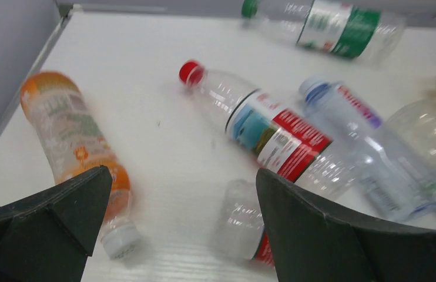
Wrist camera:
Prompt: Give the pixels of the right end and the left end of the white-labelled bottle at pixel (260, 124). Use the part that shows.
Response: (348, 188) and (181, 67)

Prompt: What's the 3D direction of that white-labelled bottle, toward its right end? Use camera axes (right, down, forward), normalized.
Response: [0.68, 0.59, -0.44]

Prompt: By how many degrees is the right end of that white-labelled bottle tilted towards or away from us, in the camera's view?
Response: 25 deg towards us

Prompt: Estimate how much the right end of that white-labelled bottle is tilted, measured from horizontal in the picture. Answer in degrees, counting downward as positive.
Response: 36

